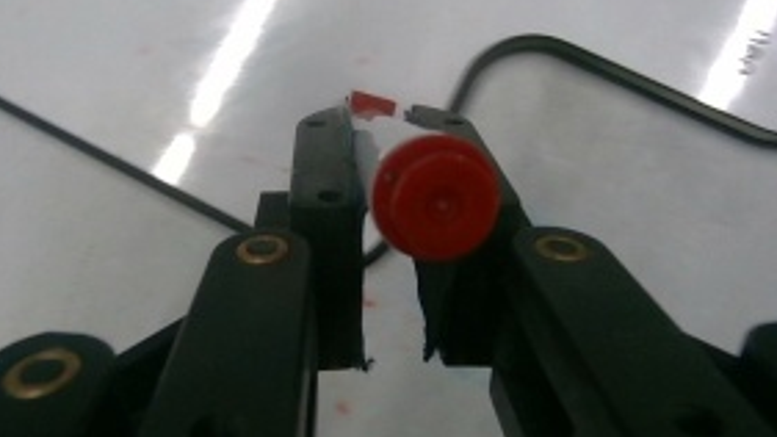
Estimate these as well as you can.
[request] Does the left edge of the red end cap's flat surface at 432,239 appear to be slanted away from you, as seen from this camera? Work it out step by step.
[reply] Normal (right, down, forward): x=0.16, y=0.27, z=-0.95
Result: no
